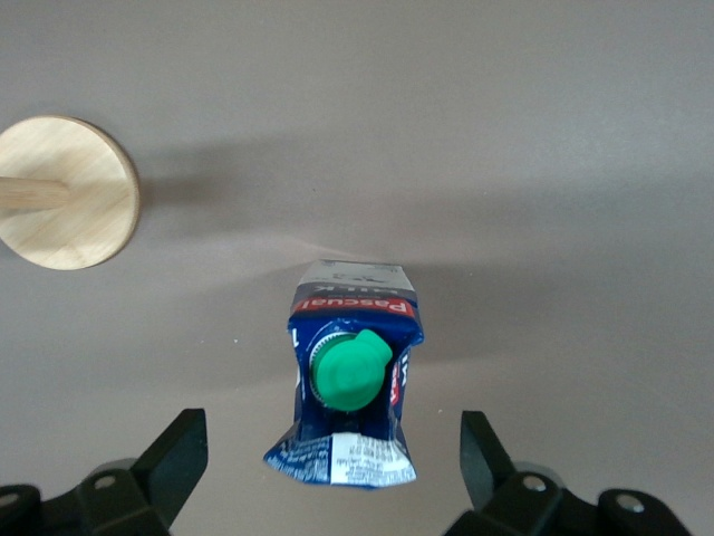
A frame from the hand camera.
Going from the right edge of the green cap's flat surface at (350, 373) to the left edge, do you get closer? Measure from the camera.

Yes.

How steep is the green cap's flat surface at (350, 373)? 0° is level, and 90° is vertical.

13 deg.

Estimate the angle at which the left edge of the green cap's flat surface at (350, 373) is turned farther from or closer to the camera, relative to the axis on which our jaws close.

12 deg closer.

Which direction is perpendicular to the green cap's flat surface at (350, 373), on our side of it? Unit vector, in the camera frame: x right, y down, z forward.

x=0.20, y=0.07, z=-0.98

